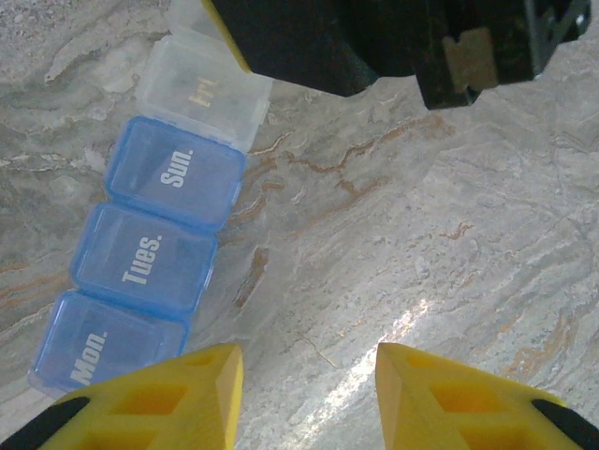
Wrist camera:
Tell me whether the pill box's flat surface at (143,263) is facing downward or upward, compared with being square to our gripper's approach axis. up
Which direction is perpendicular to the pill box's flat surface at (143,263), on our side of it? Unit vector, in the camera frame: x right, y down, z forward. [0.16, -0.08, -0.98]
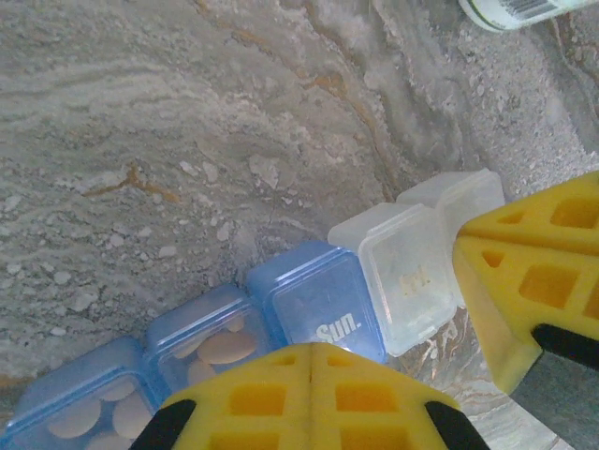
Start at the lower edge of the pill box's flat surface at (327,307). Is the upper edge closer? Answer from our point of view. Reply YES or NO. YES
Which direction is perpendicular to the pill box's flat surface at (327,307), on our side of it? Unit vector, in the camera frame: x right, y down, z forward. [0.42, 0.11, -0.90]
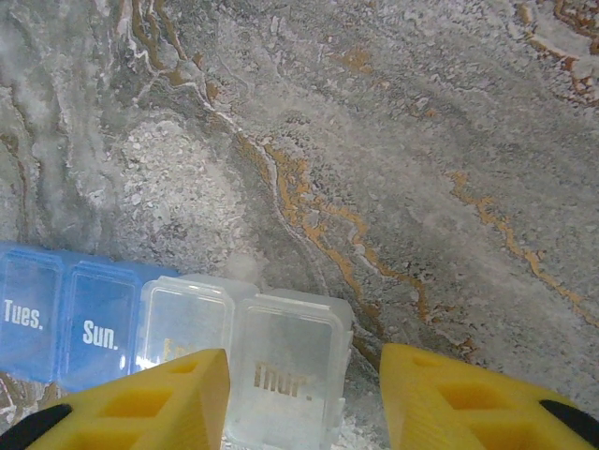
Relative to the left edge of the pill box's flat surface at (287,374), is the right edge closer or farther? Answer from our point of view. closer
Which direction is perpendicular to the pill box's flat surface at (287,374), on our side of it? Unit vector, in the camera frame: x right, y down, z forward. [-0.26, 0.04, -0.97]
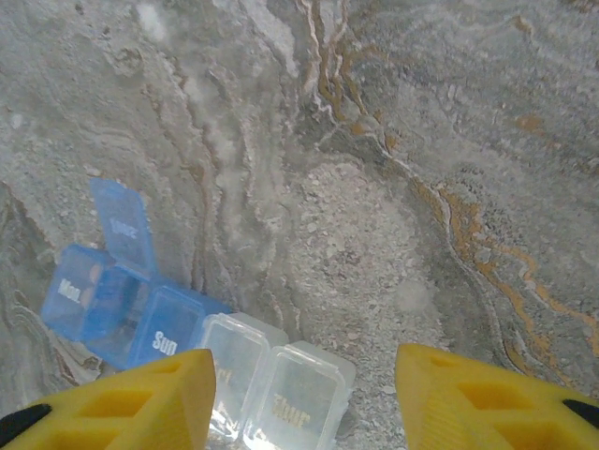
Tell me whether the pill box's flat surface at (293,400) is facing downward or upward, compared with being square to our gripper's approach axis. up
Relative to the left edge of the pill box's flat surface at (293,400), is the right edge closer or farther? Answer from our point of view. closer
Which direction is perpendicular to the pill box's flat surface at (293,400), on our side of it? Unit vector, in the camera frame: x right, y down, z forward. [-0.36, -0.12, -0.92]
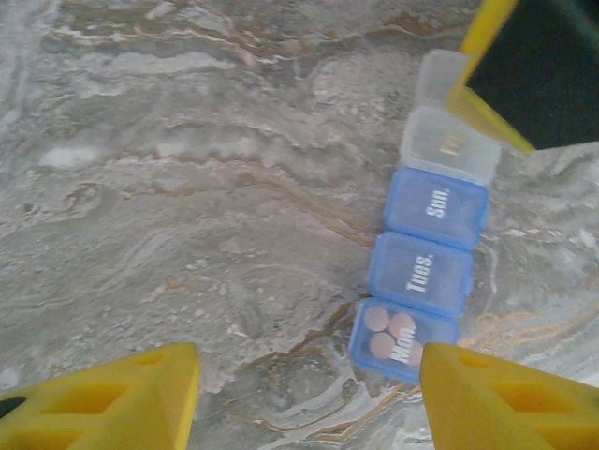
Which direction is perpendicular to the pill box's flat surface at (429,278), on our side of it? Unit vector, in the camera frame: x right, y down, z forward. [-0.12, -0.22, -0.97]
